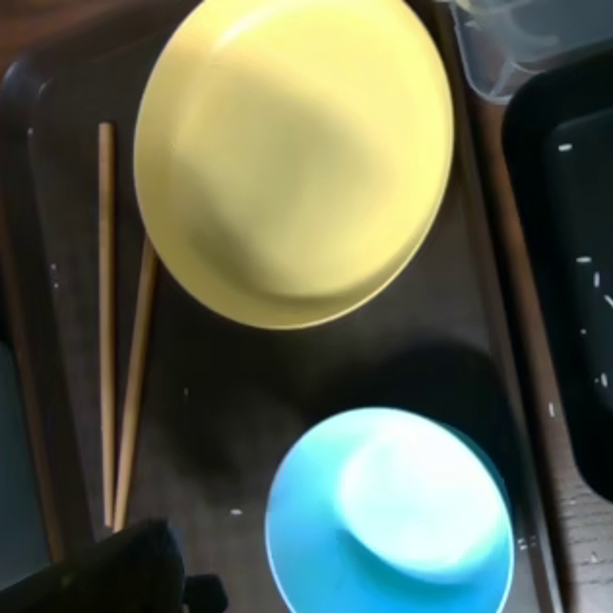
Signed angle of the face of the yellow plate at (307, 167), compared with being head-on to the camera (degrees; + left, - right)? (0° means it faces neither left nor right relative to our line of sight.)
32
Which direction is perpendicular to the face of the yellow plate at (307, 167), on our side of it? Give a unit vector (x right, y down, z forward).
[-0.52, -0.02, -0.85]
